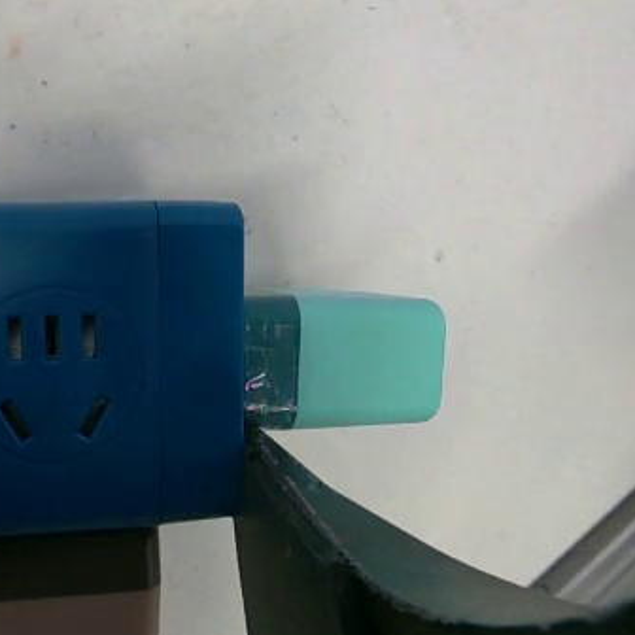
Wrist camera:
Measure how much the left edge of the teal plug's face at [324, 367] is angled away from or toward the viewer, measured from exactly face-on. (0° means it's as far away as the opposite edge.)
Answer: toward the viewer by 28 deg
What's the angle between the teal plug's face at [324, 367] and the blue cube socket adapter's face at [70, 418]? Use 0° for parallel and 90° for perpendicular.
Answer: 5 deg
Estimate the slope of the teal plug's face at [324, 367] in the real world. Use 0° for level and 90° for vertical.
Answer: 13 deg
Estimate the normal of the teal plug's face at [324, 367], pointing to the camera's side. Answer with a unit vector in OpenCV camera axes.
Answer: x=0.46, y=-0.01, z=-0.89
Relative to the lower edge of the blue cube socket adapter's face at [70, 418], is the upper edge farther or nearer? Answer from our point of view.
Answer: nearer
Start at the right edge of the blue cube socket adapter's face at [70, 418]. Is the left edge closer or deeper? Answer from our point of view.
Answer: closer
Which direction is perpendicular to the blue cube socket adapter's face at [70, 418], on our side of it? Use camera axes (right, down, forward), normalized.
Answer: x=0.48, y=0.07, z=-0.87
